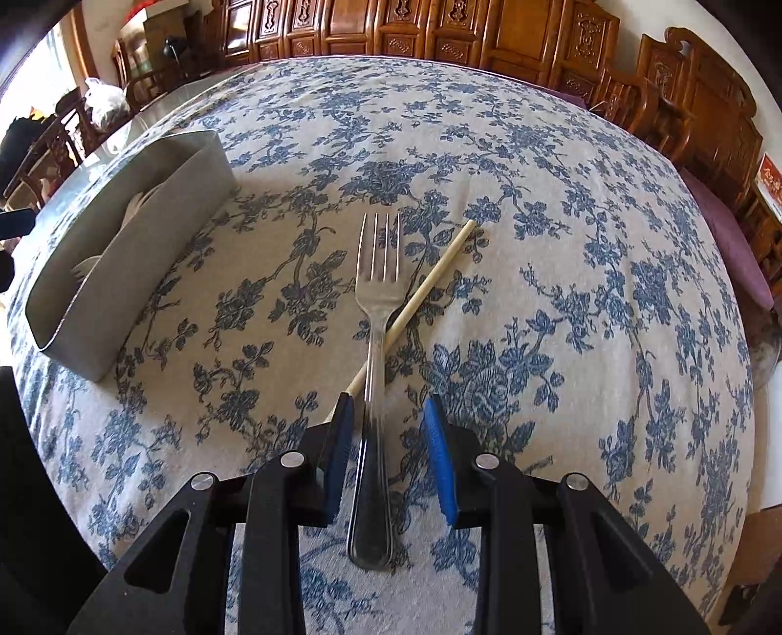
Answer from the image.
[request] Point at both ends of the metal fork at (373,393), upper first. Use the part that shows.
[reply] (379,214) and (371,569)
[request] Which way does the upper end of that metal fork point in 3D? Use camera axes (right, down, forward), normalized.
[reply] [0.00, -0.87, 0.50]
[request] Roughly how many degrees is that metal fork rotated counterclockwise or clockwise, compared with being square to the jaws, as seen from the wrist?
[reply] 0 degrees
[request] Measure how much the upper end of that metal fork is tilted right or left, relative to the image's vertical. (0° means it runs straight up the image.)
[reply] Right by 1 degree
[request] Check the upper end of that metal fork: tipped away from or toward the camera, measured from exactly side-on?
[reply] Away from the camera
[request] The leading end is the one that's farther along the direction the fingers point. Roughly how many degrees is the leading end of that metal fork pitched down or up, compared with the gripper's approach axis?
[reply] Up by 48 degrees
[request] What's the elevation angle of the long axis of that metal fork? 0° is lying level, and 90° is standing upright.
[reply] 1 degree
